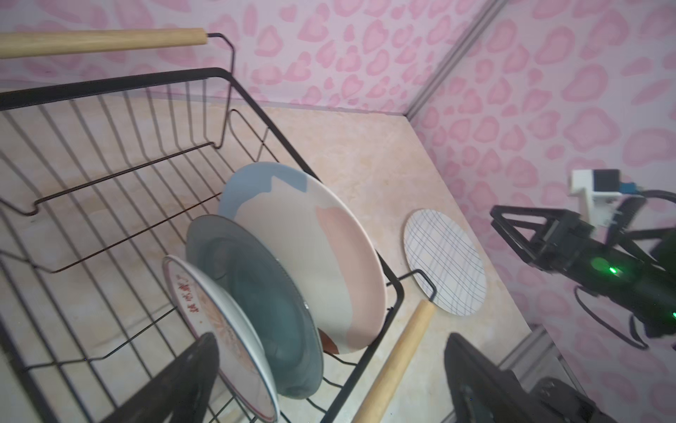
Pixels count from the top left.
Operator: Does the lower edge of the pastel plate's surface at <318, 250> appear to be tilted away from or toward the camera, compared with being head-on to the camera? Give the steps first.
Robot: Normal (right, down, forward): [-0.47, 0.38, -0.80]
Result: away from the camera
